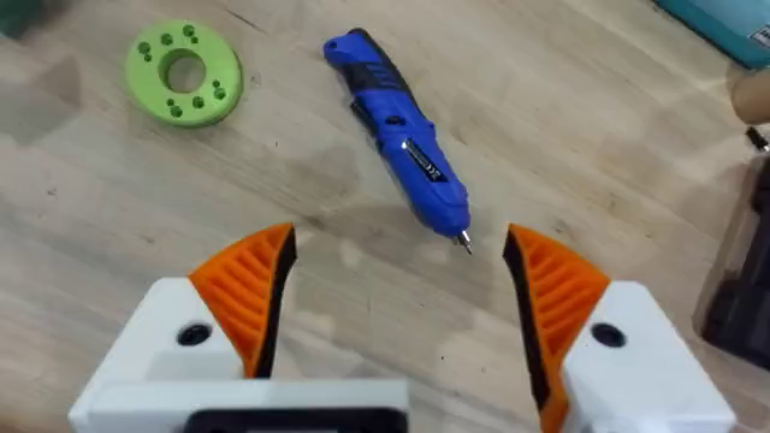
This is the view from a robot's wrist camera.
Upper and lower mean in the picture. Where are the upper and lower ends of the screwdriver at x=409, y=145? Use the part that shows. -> x=346, y=29 and x=469, y=254
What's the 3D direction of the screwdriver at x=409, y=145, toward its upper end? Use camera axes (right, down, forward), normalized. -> [-0.48, -0.87, -0.06]
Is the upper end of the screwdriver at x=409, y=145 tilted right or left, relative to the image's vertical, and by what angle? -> 29 degrees left
